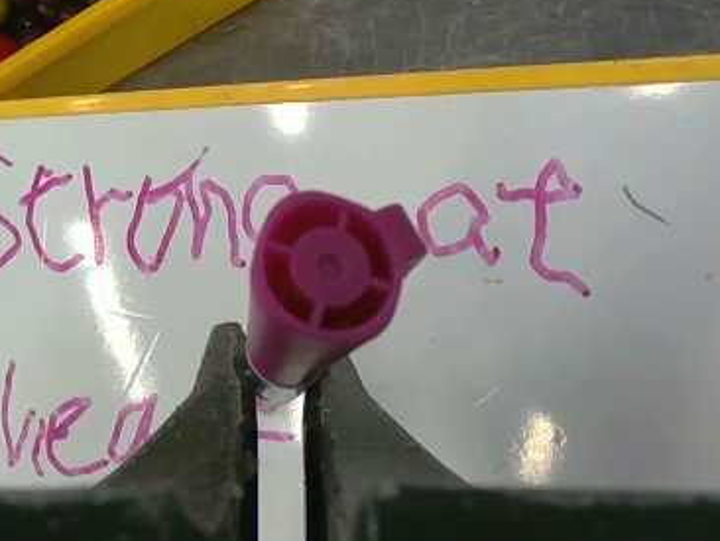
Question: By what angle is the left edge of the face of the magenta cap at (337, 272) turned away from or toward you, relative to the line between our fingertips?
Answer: away by 3 degrees

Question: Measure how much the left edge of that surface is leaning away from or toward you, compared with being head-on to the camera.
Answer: toward by 1 degree

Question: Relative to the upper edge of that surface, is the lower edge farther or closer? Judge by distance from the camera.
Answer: farther

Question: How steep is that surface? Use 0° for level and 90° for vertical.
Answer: 49 degrees

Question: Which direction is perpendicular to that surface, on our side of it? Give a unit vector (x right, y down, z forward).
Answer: (0.04, 0.35, -0.94)

